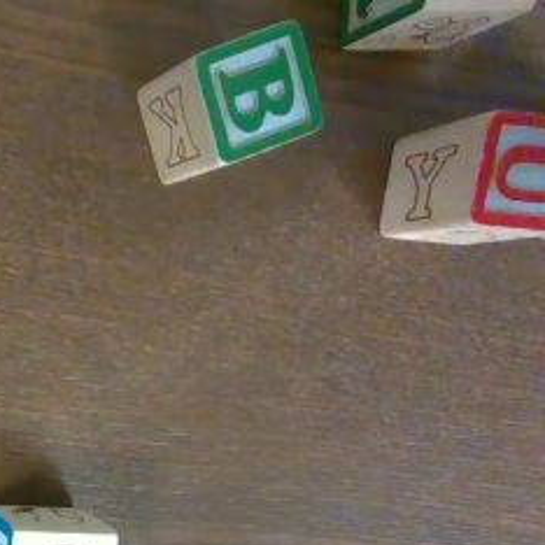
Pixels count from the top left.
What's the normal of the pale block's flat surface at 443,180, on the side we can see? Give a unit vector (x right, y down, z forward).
(-0.81, -0.09, -0.58)

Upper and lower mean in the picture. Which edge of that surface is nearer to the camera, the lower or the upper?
lower

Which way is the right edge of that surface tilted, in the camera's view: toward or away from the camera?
toward

